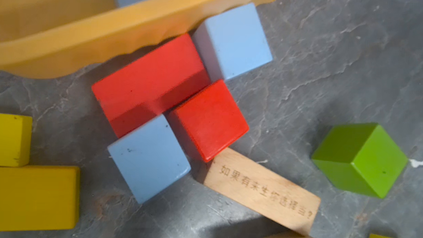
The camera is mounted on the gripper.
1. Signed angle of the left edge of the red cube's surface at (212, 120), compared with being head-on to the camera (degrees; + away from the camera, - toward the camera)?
-23
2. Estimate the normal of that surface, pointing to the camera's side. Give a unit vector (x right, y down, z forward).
(0.38, -0.04, -0.92)
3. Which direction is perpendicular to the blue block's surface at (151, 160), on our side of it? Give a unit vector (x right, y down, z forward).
(0.37, -0.02, -0.93)
